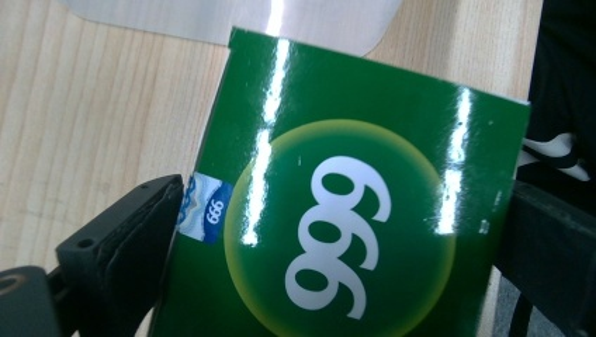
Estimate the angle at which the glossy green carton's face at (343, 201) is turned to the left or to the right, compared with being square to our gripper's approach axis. 1 deg left.
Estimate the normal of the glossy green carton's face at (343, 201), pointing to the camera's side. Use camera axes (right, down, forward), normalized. x=-0.02, y=-0.06, z=-1.00
